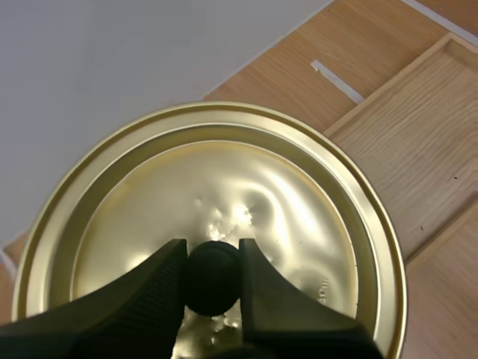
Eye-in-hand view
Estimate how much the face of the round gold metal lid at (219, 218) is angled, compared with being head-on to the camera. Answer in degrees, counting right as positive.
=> -7
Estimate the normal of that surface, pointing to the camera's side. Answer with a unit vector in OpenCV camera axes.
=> x=-0.05, y=-0.17, z=-0.98
